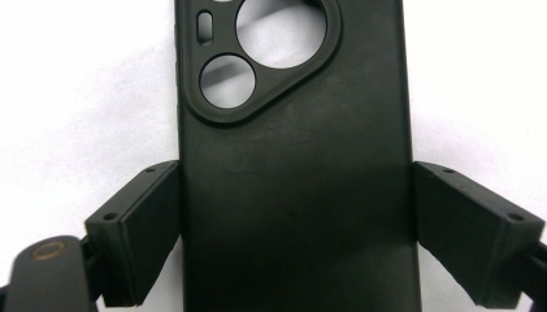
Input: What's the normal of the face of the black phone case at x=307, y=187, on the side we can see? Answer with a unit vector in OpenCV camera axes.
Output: x=0.02, y=-0.03, z=-1.00
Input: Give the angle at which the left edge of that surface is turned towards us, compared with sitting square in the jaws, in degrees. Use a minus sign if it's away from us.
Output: 0
